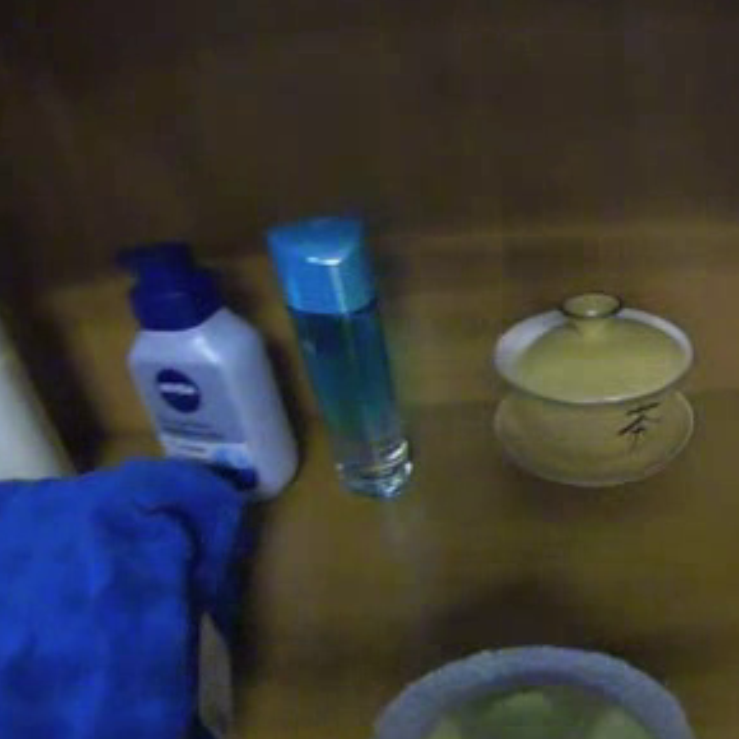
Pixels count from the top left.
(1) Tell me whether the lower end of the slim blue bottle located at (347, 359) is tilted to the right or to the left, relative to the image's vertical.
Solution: Right
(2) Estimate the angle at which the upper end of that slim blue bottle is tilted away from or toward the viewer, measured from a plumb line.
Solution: Away by 1 deg
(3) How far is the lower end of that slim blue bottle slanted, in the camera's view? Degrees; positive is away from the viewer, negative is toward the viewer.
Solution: 30
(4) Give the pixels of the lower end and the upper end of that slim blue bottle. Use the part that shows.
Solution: (388, 499) and (310, 219)
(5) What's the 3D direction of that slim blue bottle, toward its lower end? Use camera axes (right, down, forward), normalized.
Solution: (0.20, 0.85, 0.49)
